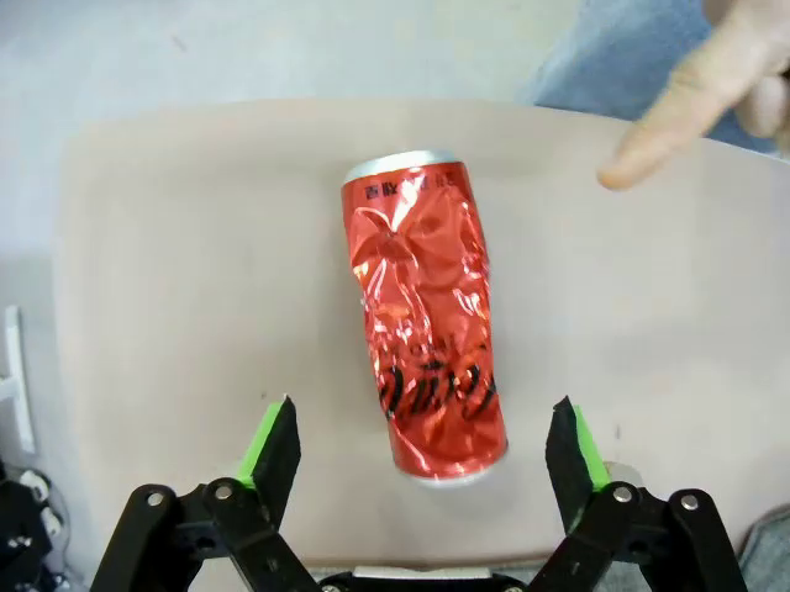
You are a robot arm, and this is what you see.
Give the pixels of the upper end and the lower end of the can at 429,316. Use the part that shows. 408,152 and 447,480
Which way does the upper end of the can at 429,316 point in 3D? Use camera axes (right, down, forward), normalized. [-0.12, -0.99, -0.02]
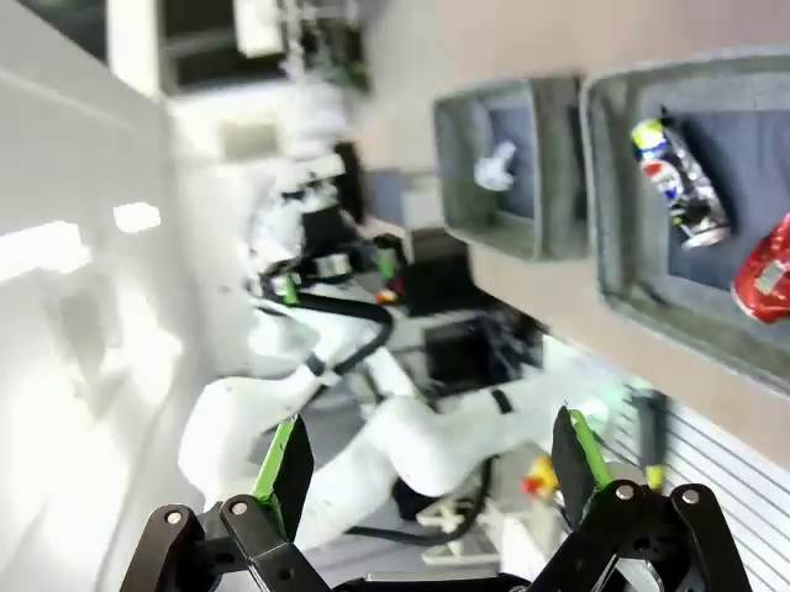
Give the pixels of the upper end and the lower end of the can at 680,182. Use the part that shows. 641,122 and 715,244
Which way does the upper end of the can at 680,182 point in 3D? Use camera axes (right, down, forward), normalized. [-0.36, -0.89, 0.28]
